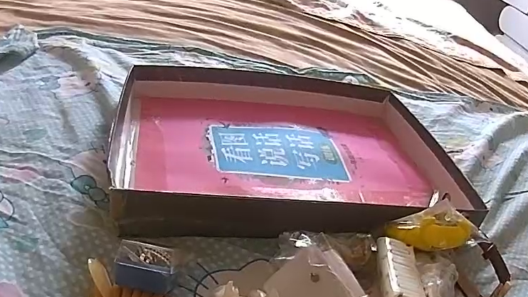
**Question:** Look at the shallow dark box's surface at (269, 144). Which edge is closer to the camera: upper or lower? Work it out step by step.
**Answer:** Normal (right, down, forward): x=0.18, y=-0.84, z=-0.51
Result: The lower edge.

